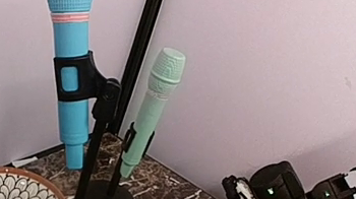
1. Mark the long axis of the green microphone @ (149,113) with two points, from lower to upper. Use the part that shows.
(122,176) and (175,49)
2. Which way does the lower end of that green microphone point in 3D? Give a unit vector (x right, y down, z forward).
[-0.38, 0.82, 0.42]
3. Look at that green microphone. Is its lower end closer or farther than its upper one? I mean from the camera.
farther
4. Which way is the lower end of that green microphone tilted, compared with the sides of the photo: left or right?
left
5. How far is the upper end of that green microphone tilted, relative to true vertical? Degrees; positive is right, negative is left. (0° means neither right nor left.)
2
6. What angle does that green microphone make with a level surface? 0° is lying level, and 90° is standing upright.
81 deg
